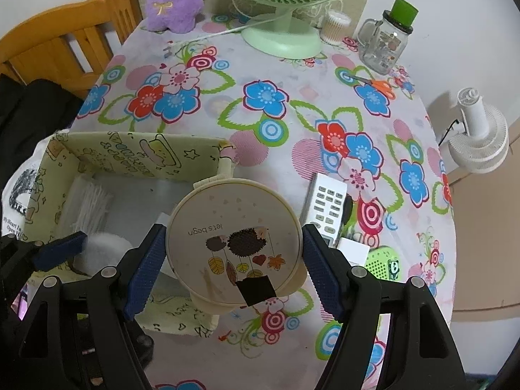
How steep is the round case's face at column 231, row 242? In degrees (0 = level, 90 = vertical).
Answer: 23 deg
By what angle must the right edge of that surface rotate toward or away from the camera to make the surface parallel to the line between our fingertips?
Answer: turn it away from the camera by 2 deg
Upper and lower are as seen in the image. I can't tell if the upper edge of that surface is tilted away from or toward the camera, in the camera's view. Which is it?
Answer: toward
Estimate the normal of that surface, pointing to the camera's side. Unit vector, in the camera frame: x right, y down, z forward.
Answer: x=0.08, y=0.09, z=-0.99
